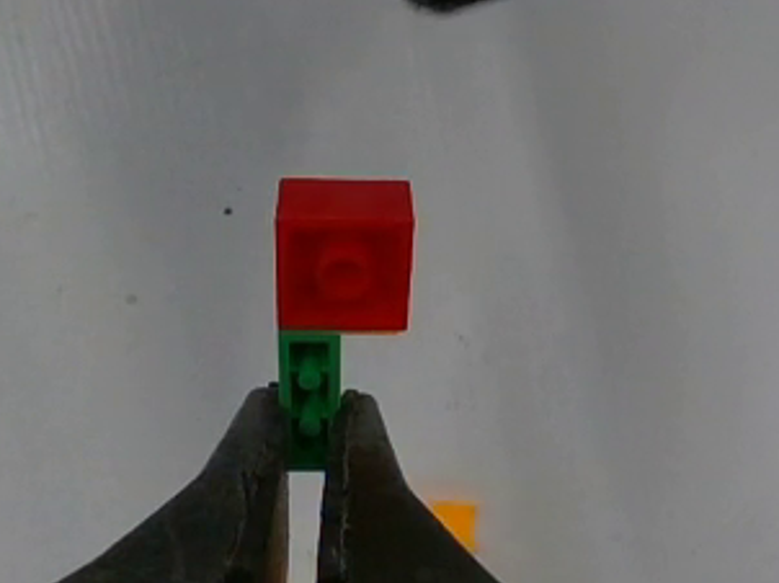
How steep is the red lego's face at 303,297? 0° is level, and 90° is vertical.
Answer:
29°
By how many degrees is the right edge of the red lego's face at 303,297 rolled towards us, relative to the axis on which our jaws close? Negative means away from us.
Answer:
2
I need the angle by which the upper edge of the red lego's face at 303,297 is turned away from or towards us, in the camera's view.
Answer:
32° towards
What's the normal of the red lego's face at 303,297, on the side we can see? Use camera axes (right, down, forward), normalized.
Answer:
[-0.01, 0.52, -0.85]
